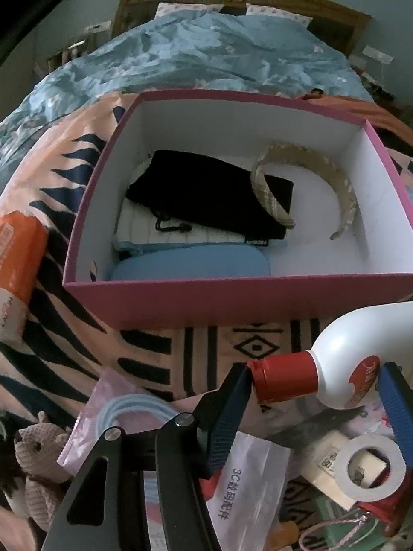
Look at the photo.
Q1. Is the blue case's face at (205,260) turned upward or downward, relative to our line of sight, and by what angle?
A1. Up by 30 degrees

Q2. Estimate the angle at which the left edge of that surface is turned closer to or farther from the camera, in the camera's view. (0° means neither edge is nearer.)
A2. Closer by 2 degrees

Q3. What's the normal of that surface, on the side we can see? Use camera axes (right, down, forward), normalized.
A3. x=0.03, y=-0.46, z=-0.89

